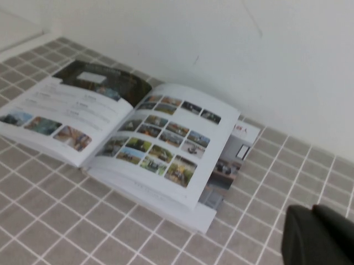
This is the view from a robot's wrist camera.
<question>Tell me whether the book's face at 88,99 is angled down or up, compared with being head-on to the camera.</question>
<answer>up</answer>
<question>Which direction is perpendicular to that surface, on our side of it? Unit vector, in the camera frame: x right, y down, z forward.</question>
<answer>(0.05, -0.75, -0.65)</answer>
